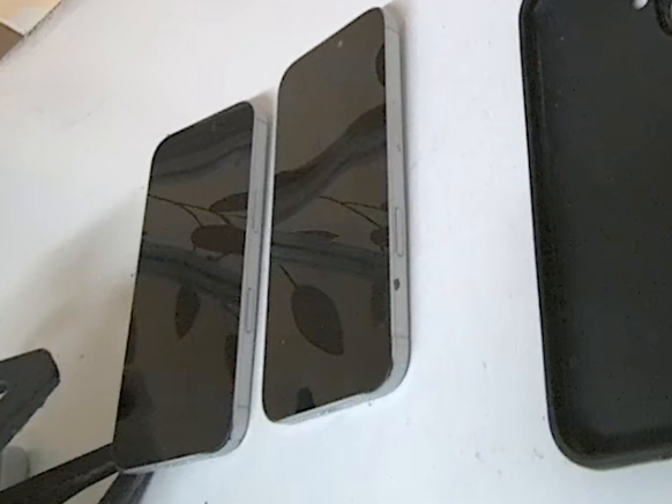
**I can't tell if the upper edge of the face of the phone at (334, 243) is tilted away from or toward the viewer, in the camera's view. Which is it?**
Away.

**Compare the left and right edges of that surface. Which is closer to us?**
Right.

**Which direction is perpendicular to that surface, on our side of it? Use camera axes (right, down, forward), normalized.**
x=-0.77, y=-0.23, z=-0.60

